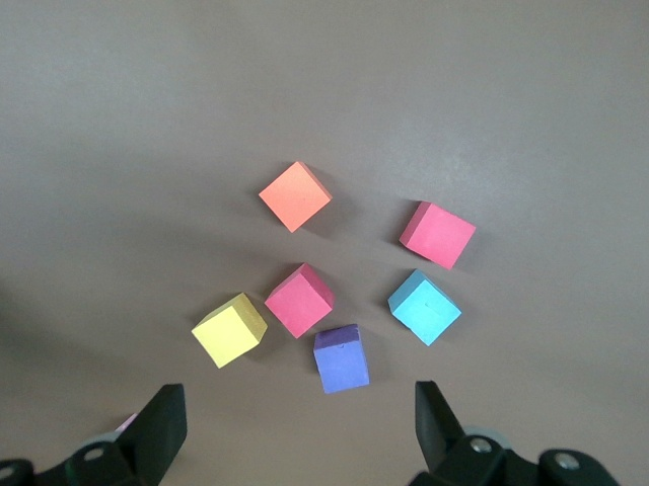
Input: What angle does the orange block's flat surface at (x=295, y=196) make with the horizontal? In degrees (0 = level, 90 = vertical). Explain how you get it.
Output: Normal (right, down, forward): [-0.06, 0.17, -0.98]
Up: [-0.06, 0.16, -0.99]
Result: 1°.
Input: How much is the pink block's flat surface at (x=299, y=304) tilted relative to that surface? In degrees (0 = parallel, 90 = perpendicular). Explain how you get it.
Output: Normal (right, down, forward): [-0.06, 0.15, -0.99]
Other normal: [-0.06, 0.17, -0.98]
Result: 1°.
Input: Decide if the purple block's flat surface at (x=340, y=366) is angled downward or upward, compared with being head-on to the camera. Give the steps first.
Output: Normal (right, down, forward): [-0.06, 0.15, -0.99]
Result: Down.
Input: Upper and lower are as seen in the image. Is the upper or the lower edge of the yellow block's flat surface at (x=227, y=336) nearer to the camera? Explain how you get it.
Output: Normal (right, down, forward): [-0.03, 0.13, -0.99]
Result: Upper.
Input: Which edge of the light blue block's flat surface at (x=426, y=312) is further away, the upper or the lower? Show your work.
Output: Normal (right, down, forward): [-0.09, 0.15, -0.98]
Result: Lower.
